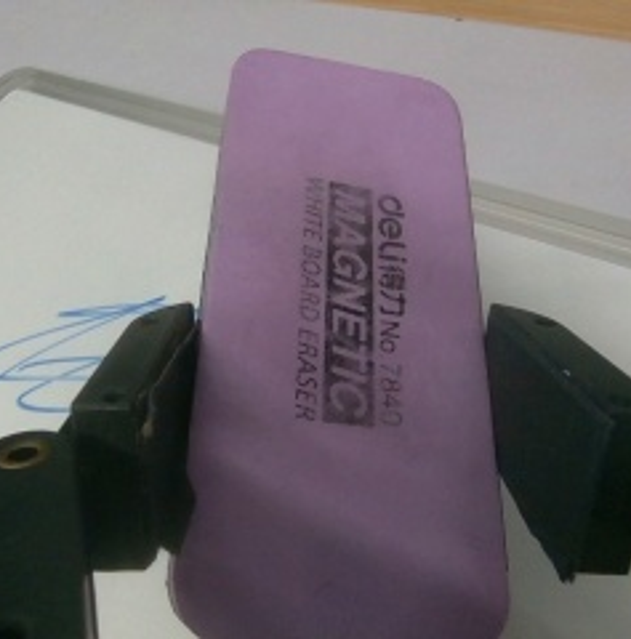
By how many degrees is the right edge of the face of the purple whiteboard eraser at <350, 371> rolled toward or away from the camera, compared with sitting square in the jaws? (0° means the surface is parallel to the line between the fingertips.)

6° away from the camera

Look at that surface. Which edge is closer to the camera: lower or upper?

The lower edge

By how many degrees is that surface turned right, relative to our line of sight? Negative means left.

13

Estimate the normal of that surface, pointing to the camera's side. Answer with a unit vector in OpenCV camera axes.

(0.16, -0.38, -0.91)

